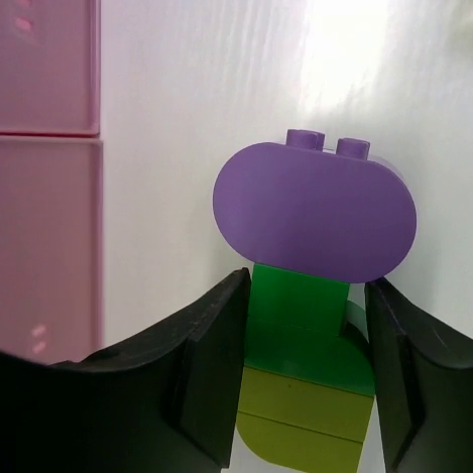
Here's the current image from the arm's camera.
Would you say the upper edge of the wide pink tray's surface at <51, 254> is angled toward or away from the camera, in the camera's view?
toward
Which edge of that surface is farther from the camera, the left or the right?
right
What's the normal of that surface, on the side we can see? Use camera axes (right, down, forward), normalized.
x=0.97, y=0.12, z=-0.19
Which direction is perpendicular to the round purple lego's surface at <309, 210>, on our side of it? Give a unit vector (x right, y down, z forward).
x=-0.31, y=0.26, z=-0.92
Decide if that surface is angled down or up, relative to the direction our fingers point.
up
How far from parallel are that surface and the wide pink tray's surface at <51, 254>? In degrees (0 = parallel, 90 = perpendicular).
85 degrees
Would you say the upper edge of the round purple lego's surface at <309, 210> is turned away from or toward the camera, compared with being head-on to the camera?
toward
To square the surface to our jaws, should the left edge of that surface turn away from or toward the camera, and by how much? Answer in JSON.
{"turn": "toward", "degrees": 6}
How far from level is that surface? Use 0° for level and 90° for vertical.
4 degrees
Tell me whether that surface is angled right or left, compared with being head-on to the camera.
left
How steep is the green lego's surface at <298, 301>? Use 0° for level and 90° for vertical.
5 degrees
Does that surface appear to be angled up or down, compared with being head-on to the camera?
down
